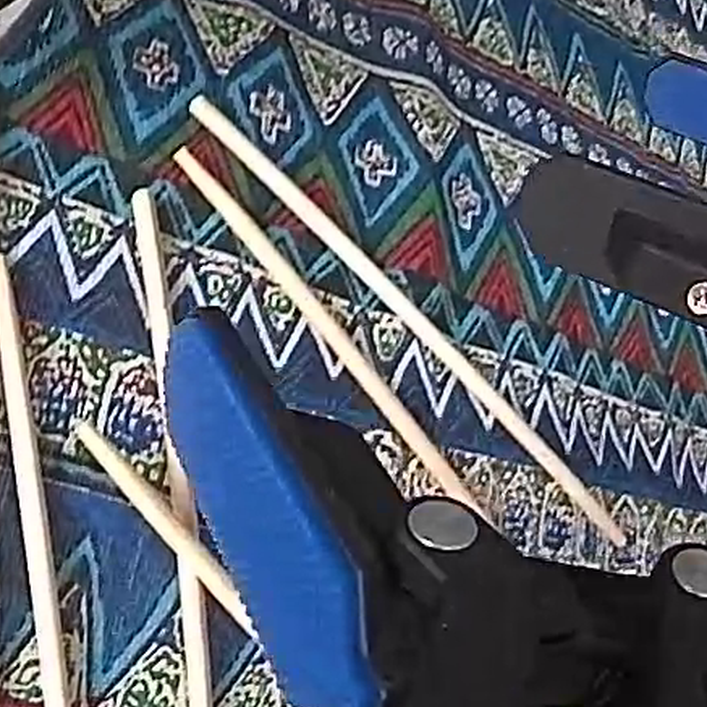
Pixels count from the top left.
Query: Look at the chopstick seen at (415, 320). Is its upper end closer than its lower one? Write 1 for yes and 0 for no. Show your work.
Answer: Ends: upper (192, 102); lower (622, 544)
Axis, lower to upper (right, down, forward): x=-0.67, y=-0.64, z=-0.38
Result: 1
